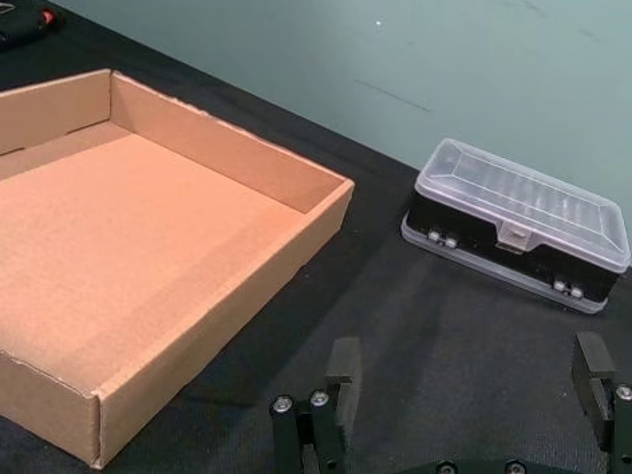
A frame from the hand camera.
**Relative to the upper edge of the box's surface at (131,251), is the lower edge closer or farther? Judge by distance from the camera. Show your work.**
Normal (right, down, forward): [0.20, -0.77, -0.60]
Result: closer

